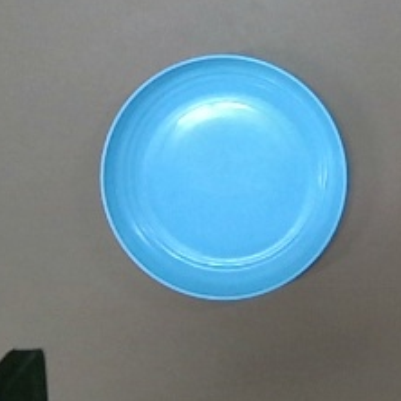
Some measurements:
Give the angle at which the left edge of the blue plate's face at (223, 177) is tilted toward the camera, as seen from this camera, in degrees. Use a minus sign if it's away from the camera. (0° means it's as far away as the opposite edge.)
-7
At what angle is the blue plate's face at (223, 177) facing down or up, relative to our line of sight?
7° down.
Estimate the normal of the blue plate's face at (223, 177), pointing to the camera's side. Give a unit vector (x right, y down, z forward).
x=-0.15, y=0.15, z=-0.98
